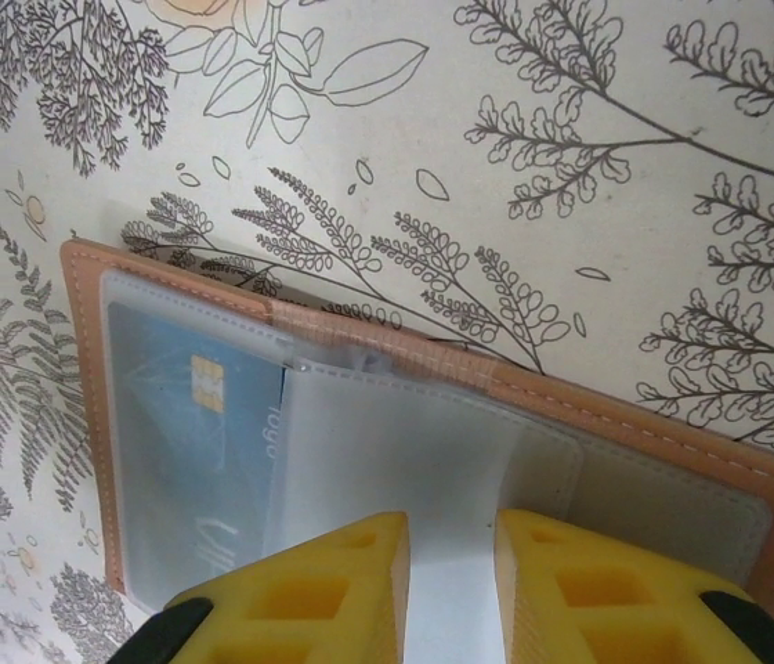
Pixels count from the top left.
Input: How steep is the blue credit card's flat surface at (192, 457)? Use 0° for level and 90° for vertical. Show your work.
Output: Normal (right, down, forward): (-0.54, 0.26, -0.80)
Up: (-0.54, 0.25, -0.80)
Result: 0 degrees
